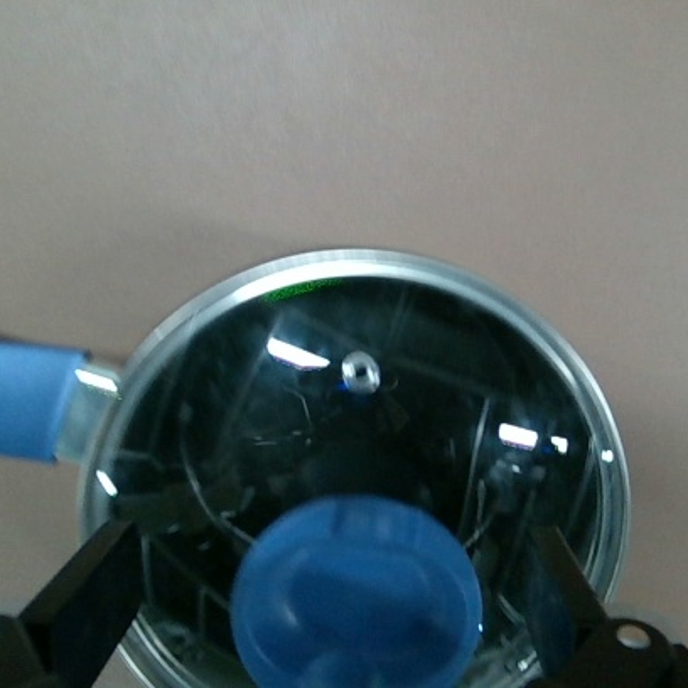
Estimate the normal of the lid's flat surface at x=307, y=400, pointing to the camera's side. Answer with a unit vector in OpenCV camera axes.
[0.00, 0.03, -1.00]
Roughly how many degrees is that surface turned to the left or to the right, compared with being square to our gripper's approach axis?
3 degrees to the right
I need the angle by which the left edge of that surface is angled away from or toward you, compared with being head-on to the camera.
3 degrees away from me
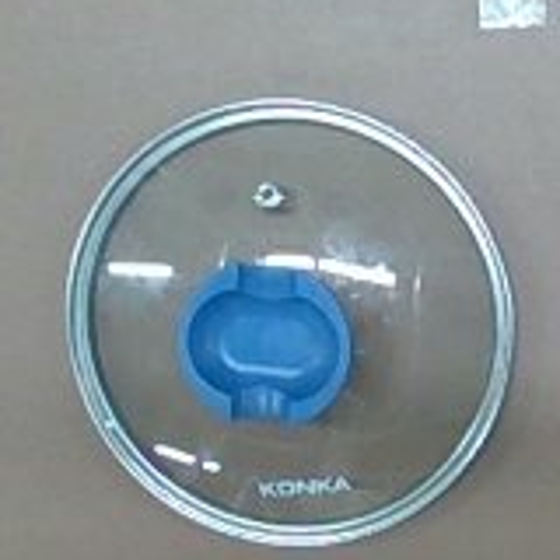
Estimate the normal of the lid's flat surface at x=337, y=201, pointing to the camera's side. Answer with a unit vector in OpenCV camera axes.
[-0.18, 0.08, -0.98]
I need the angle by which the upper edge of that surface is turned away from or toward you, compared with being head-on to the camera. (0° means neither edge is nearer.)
2 degrees toward me
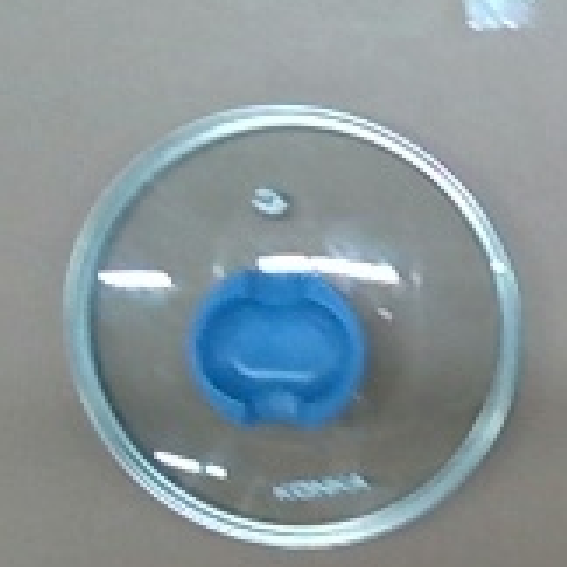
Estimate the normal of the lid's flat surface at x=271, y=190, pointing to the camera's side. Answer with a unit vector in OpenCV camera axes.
[-0.15, 0.10, -0.98]
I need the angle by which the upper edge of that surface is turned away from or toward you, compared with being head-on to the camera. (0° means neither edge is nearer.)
2 degrees toward me
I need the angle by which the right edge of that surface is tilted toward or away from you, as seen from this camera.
9 degrees toward me
